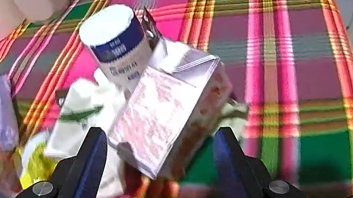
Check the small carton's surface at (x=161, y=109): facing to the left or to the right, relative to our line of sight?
left
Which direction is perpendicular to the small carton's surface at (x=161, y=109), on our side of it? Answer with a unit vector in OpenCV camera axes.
x=-0.32, y=-0.24, z=-0.92
